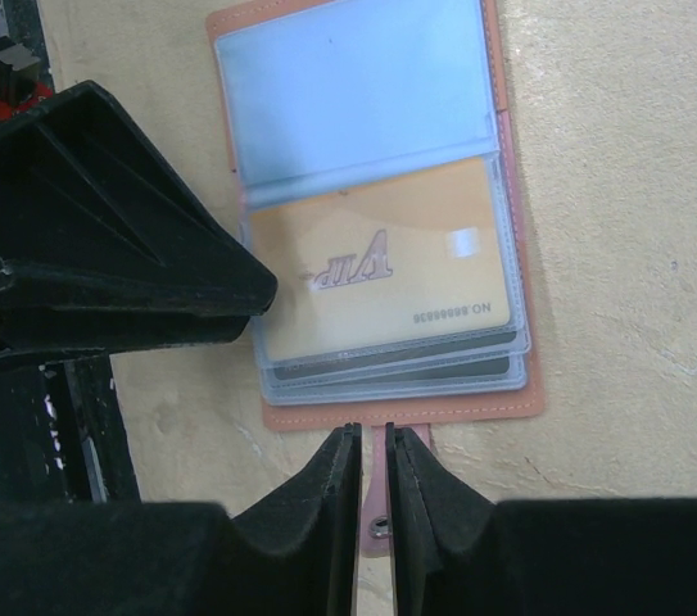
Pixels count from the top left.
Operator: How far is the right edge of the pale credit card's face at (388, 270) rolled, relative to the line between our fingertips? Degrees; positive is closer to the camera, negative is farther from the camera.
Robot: 18
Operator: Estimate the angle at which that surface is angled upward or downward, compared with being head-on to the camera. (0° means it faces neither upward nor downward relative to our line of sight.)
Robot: 4° upward
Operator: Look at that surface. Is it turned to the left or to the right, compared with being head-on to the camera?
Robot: To the left
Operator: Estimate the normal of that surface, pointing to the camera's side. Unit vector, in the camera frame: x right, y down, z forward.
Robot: x=-0.36, y=0.00, z=-0.93
